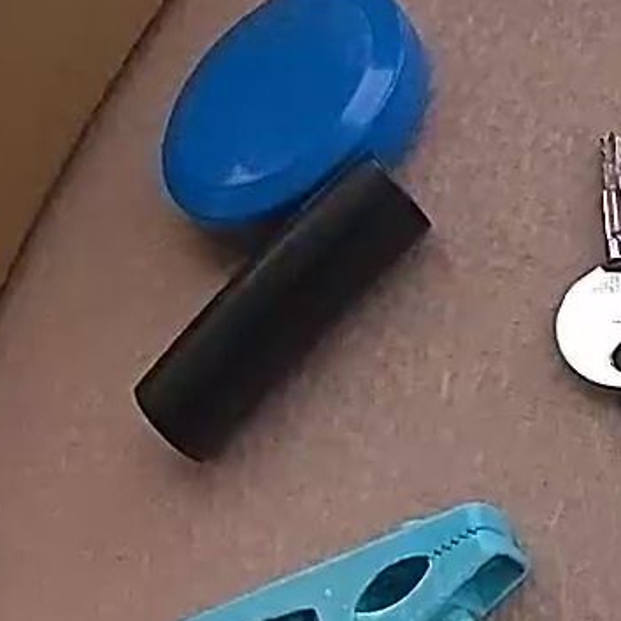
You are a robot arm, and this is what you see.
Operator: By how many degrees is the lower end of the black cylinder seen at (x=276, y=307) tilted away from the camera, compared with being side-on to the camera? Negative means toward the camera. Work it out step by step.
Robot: Ends: lower (x=166, y=440); upper (x=394, y=180)
Axis, upper to lower (right, down, forward): [-0.68, 0.72, 0.12]
Result: 8
